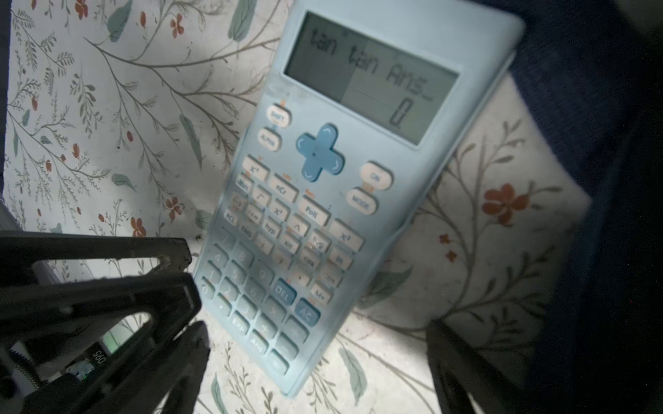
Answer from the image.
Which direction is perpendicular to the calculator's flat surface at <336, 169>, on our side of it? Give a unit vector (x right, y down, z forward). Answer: [-0.35, 0.12, -0.93]
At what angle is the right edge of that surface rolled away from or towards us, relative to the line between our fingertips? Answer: 24 degrees towards us
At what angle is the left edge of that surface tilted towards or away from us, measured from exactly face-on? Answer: 20 degrees away from us
